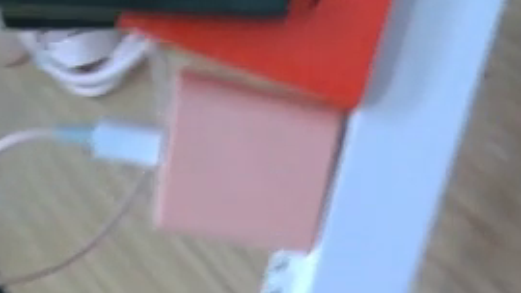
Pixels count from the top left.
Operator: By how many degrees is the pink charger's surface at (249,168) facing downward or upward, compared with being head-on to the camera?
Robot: 12 degrees down
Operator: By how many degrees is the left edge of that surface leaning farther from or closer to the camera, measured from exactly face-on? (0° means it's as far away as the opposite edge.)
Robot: 6 degrees closer
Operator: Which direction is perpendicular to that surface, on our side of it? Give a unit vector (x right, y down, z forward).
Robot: x=0.12, y=0.18, z=-0.98
